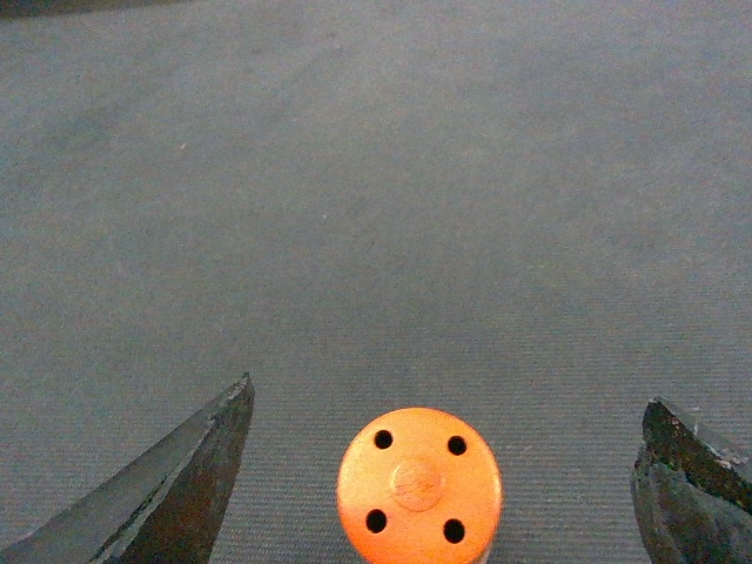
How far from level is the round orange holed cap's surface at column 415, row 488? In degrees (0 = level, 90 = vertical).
3 degrees
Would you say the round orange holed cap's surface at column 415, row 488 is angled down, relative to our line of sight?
No
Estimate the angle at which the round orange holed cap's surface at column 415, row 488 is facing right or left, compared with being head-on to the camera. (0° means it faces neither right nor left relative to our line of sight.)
Left by 3 degrees
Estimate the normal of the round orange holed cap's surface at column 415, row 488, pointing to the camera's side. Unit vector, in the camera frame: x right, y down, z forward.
x=-0.12, y=-0.65, z=-0.75
